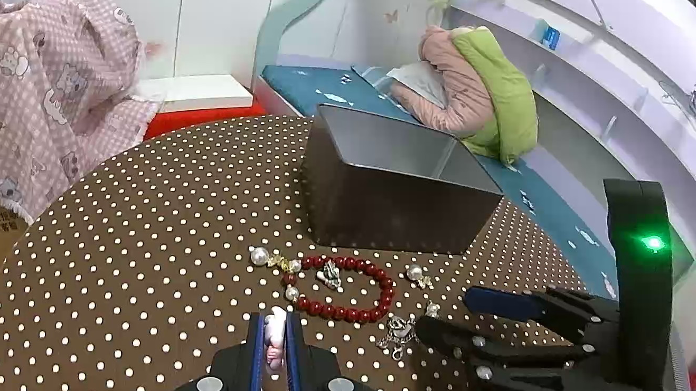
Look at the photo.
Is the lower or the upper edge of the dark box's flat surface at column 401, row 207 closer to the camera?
Upper
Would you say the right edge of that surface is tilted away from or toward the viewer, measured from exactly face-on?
Away
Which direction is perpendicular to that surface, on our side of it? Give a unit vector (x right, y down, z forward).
(0.22, 0.62, -0.75)
